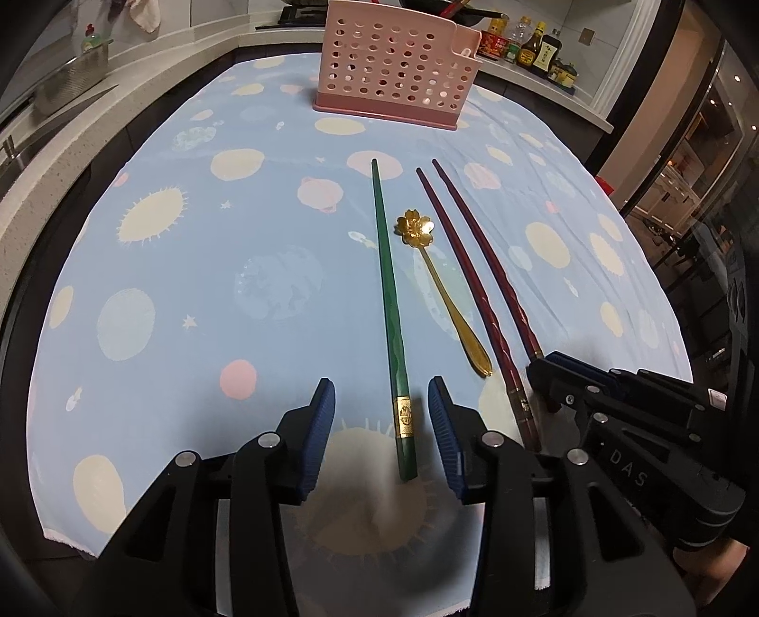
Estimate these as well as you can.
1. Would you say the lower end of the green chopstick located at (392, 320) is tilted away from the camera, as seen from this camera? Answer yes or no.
no
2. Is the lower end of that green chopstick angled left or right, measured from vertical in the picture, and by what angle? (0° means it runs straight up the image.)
6° right
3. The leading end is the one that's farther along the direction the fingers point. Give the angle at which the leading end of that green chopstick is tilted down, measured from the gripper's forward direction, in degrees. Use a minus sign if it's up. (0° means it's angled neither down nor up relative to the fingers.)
-44
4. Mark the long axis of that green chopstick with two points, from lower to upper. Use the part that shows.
(408, 481) and (373, 159)
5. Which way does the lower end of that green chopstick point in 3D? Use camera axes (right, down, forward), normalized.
x=0.07, y=0.86, z=-0.50
